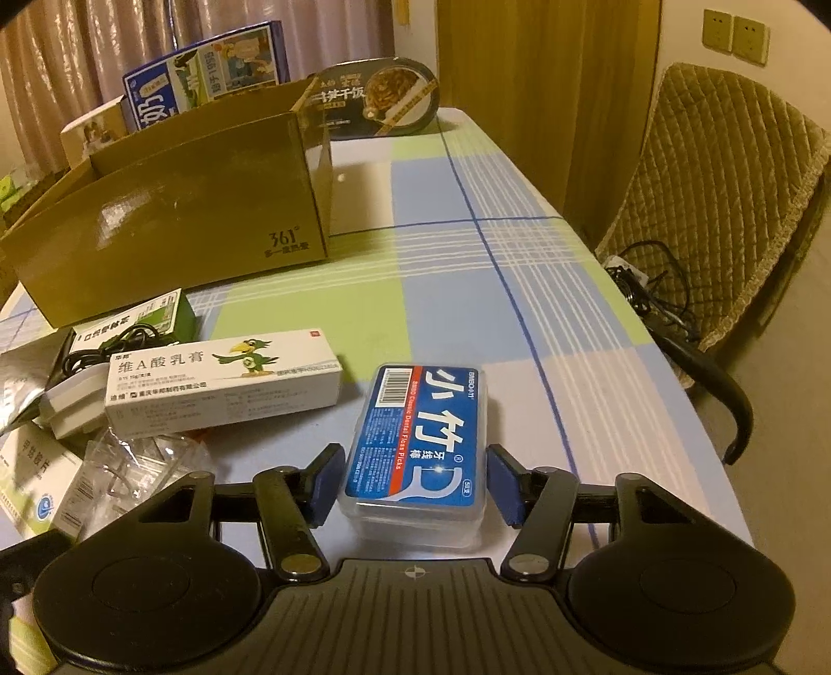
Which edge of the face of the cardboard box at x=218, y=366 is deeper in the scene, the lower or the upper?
the upper edge
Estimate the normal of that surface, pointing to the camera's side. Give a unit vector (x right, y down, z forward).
(0.25, -0.78, -0.58)
